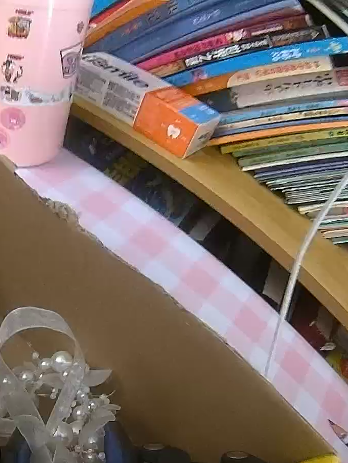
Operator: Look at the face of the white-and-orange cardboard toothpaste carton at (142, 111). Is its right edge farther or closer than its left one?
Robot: closer
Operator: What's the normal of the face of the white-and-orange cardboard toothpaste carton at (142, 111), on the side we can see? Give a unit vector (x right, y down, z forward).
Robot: (-0.43, 0.34, -0.84)
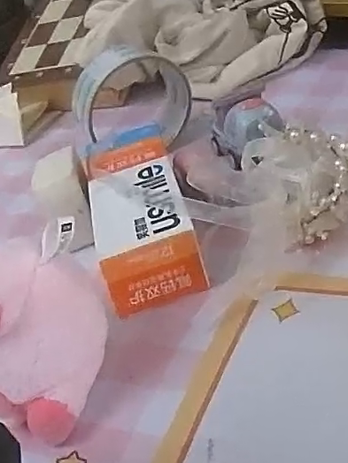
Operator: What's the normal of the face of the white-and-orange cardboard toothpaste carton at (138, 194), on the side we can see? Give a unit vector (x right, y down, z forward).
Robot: (-0.24, -0.81, -0.54)
